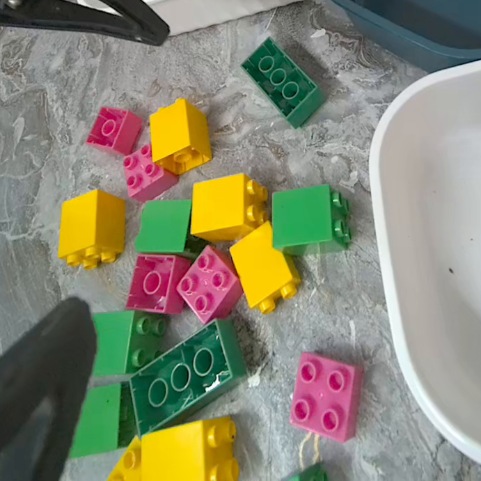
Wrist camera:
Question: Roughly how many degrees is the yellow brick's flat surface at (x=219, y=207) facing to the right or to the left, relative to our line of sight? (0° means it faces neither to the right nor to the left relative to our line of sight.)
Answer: left by 31 degrees

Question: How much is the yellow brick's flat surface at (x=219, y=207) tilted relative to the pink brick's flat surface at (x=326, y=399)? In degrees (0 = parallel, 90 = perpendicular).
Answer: 1 degree

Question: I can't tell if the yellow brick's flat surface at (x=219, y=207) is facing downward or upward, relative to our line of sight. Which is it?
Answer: up

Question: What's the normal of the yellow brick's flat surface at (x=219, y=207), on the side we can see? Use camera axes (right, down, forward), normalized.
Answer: [-0.46, -0.20, -0.86]

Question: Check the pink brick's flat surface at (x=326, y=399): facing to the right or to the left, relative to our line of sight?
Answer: left

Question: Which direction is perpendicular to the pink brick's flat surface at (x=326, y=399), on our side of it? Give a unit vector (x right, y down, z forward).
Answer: [-0.47, -0.21, -0.85]

